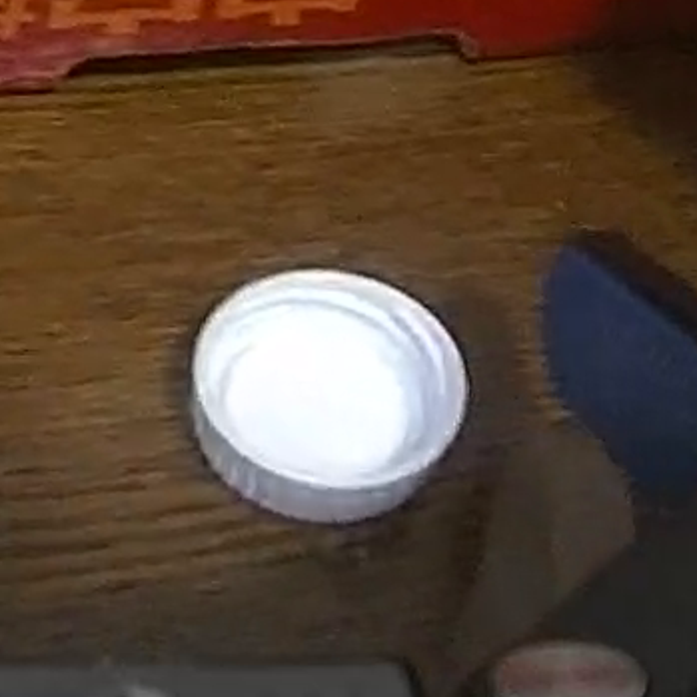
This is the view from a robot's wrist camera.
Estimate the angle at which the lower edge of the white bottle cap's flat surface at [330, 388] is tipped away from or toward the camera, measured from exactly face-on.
toward the camera by 34 degrees

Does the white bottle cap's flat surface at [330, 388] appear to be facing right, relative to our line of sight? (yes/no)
yes

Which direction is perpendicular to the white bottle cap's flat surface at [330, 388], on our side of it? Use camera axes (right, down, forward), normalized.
x=0.15, y=-0.58, z=-0.80

